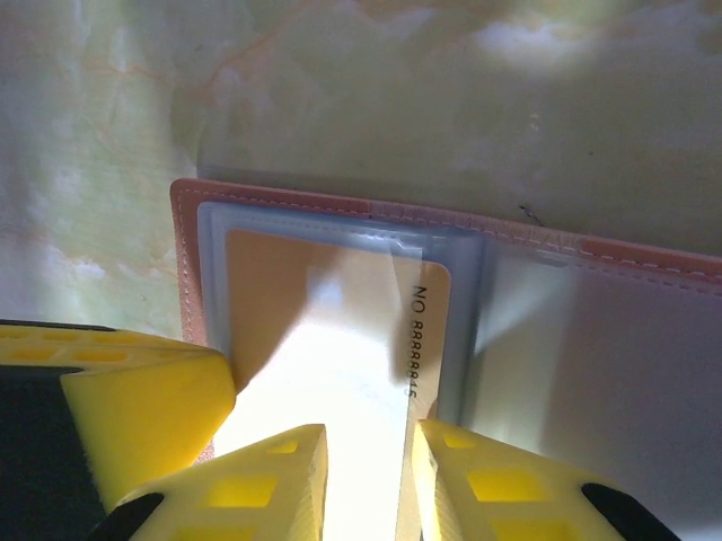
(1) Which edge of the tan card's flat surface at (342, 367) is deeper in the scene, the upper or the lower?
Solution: the lower edge
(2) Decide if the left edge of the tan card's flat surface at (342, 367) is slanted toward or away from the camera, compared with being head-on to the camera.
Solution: away from the camera
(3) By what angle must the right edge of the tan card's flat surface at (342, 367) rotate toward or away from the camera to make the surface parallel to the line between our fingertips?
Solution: turn it 28 degrees away from the camera
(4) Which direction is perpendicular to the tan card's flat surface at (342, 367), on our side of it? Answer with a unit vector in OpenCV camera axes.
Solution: [-0.47, 0.27, -0.84]
